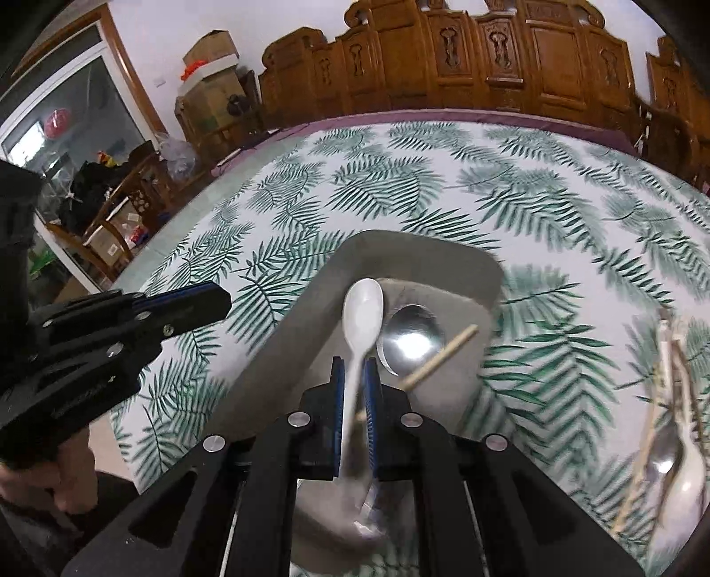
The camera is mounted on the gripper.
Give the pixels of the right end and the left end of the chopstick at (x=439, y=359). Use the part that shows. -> (x=477, y=325) and (x=401, y=391)
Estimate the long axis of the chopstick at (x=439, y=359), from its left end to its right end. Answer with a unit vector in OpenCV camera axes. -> x=0.79, y=-0.59, z=0.13
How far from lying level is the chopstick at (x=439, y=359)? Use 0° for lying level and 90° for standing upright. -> 4°
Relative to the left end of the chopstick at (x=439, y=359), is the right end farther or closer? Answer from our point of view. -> farther
